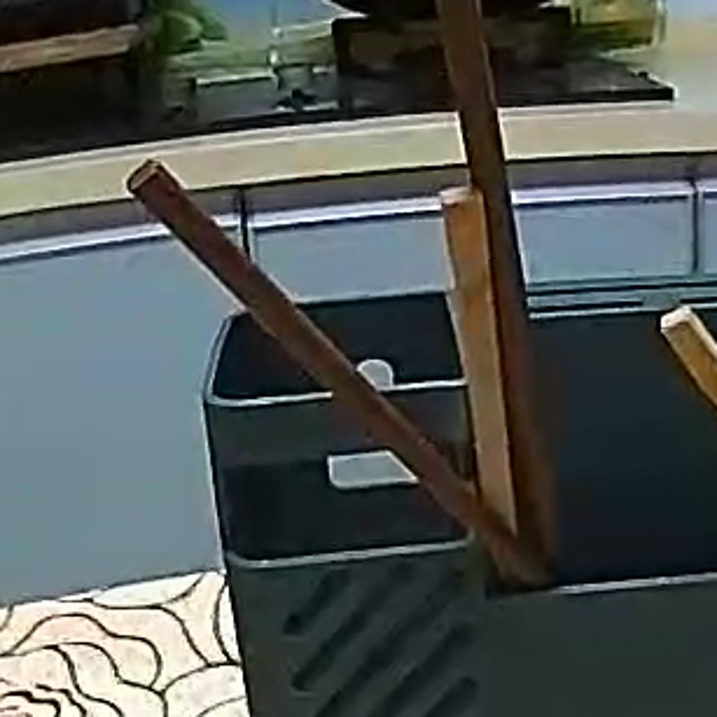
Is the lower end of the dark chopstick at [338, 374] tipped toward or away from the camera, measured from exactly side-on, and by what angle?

Away from the camera by 33 deg

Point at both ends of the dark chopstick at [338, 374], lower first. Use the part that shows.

[541, 582] and [135, 169]

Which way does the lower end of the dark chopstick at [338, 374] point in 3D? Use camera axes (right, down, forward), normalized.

x=0.59, y=0.62, z=0.52

